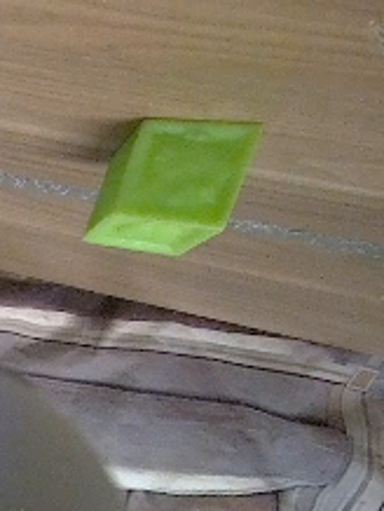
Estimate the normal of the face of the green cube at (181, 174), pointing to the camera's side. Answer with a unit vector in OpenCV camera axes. (0.29, -0.17, -0.94)
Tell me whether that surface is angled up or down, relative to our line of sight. Up
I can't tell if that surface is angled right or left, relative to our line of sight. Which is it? Right
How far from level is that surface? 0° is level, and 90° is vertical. 88 deg
